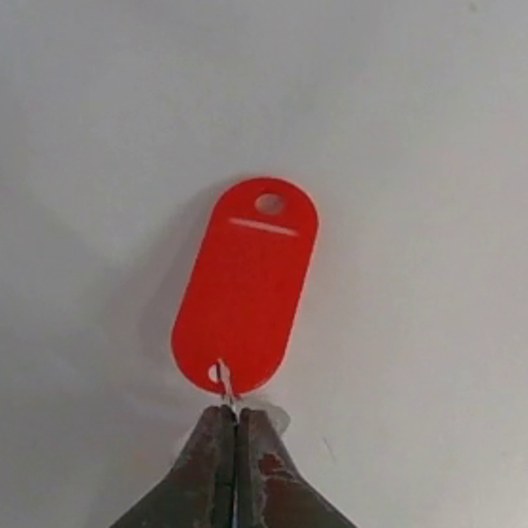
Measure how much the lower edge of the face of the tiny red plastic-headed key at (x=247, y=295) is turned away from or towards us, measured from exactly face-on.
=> 11° towards
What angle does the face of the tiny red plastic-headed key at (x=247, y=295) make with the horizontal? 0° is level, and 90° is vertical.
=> 8°
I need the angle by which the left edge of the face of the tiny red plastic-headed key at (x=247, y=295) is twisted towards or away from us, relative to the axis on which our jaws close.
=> 1° towards
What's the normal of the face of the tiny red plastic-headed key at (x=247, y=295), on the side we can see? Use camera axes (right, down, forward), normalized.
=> (0.04, -0.24, -0.97)
